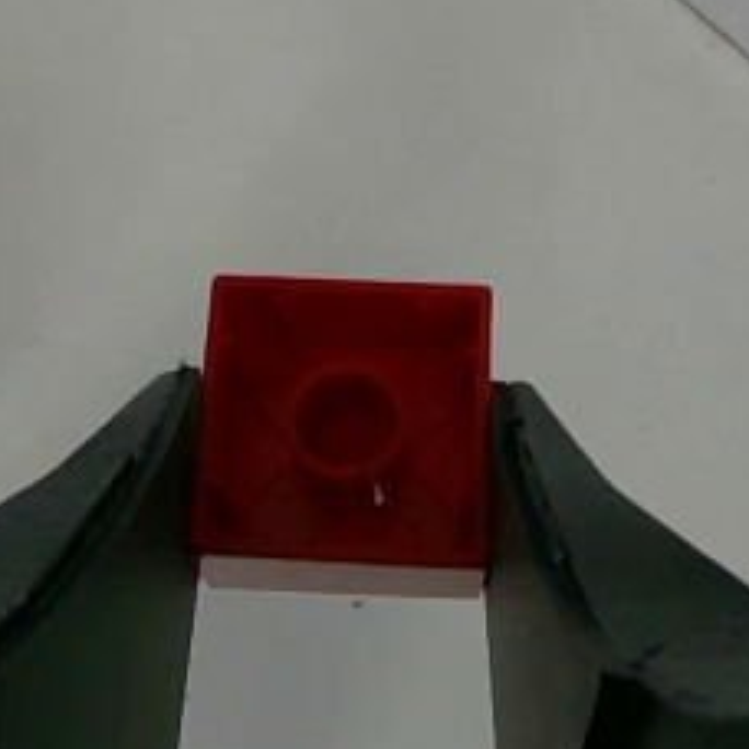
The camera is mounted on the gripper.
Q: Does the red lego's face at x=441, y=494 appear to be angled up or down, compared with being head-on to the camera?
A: Up.
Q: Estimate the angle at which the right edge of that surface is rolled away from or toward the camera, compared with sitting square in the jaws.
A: 1° toward the camera.
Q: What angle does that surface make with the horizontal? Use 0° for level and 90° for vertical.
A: 23°.
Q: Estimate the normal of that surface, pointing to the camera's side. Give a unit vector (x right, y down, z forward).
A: (-0.03, -0.28, -0.96)
